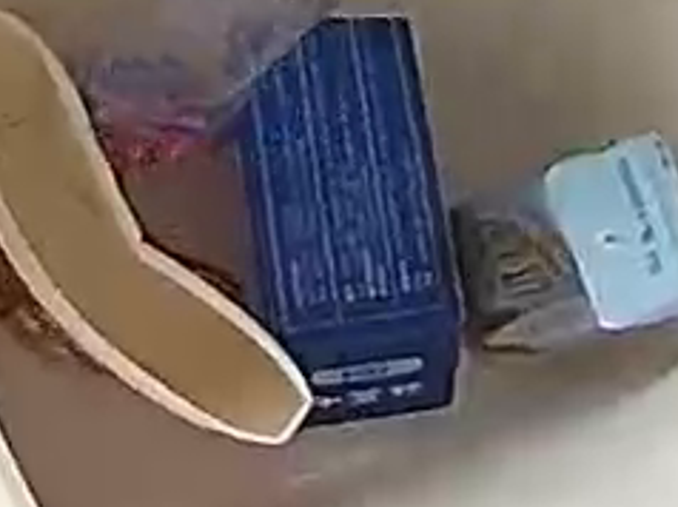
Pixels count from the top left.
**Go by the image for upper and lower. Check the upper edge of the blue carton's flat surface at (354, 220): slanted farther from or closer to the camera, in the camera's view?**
farther from the camera

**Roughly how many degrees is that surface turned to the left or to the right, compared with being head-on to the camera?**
to the right by 11 deg

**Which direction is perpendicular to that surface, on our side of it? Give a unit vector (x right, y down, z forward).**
(0.18, -0.15, -0.97)

